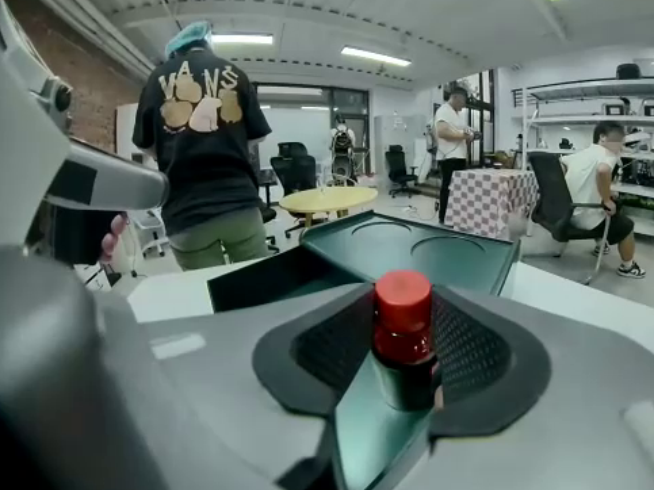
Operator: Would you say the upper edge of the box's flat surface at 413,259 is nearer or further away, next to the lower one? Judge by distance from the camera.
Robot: further away
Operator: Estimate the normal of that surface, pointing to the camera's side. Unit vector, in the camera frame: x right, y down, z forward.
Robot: [-0.17, -0.88, -0.45]
